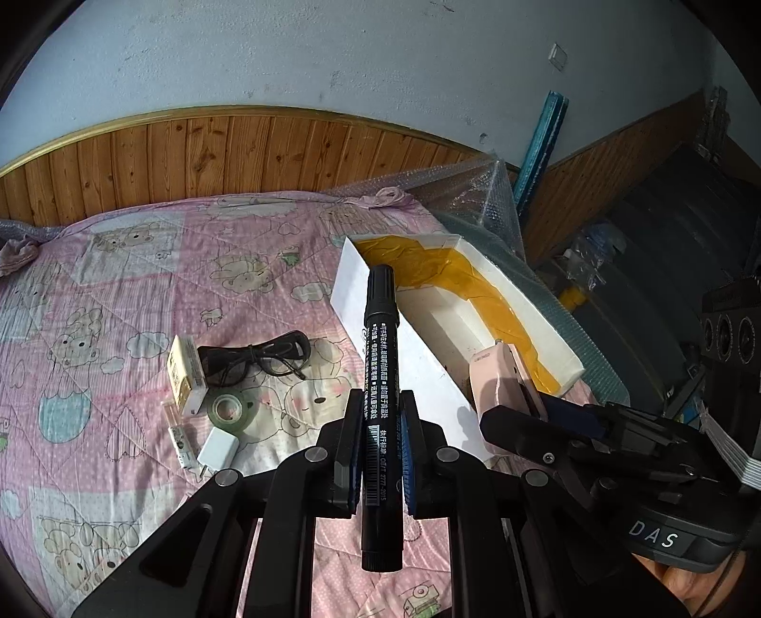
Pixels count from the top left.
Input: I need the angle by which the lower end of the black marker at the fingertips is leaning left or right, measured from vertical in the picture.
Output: right by 1 degree
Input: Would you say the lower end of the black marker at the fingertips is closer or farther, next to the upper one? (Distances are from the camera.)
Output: closer
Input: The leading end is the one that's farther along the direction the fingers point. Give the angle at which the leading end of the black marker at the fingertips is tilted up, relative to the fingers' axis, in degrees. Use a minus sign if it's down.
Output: 40
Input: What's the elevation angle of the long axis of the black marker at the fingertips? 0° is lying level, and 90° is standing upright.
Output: 9 degrees
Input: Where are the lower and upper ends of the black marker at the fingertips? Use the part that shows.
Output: column 383, row 572 and column 380, row 264
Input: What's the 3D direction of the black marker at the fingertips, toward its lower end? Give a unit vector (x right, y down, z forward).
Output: (0.01, 0.80, -0.60)
